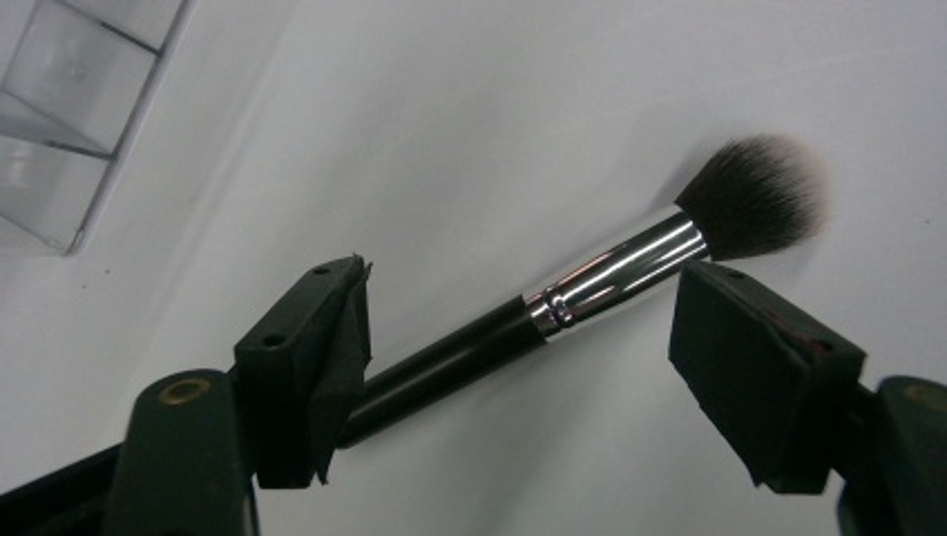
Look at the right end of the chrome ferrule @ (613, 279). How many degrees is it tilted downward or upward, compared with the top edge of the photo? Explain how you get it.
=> Ends: right (698, 231); left (535, 325)
Result: Up by 30 degrees
